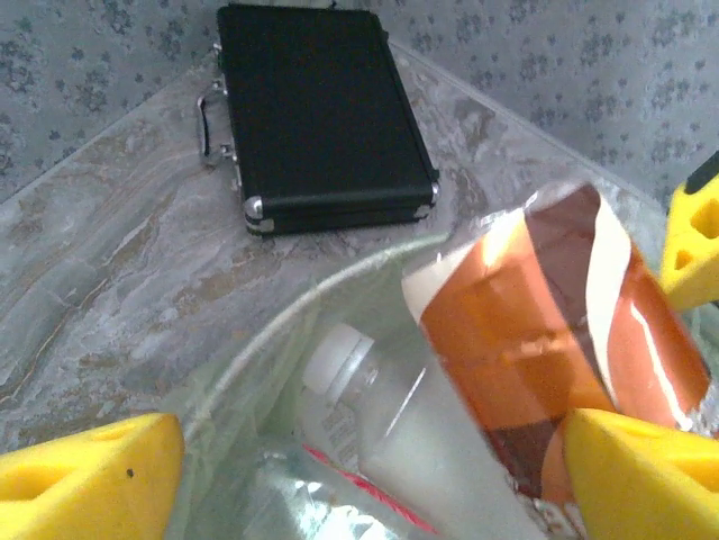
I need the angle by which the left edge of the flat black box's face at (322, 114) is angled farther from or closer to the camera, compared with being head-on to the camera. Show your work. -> Normal (right, down, forward): [0.21, -0.43, -0.88]
Result: Closer by 12 degrees
